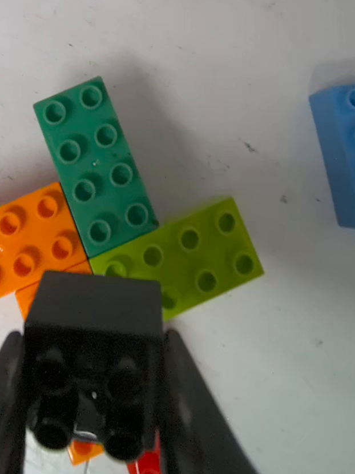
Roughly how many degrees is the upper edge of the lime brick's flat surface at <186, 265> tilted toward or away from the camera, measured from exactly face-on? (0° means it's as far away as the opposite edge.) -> 10 degrees toward
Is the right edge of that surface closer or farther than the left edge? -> farther
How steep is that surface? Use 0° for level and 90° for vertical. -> 2 degrees
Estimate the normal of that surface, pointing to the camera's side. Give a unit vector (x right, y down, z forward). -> (0.19, 0.10, -0.98)
